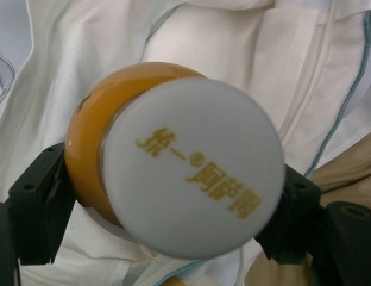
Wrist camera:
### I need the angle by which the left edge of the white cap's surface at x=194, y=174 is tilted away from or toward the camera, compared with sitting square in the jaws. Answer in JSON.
{"direction": "toward", "degrees": 4}

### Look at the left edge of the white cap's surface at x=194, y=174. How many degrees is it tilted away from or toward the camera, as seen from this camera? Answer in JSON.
{"direction": "toward", "degrees": 18}

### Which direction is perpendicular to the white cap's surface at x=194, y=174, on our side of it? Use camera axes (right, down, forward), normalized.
[0.28, 0.01, -0.96]

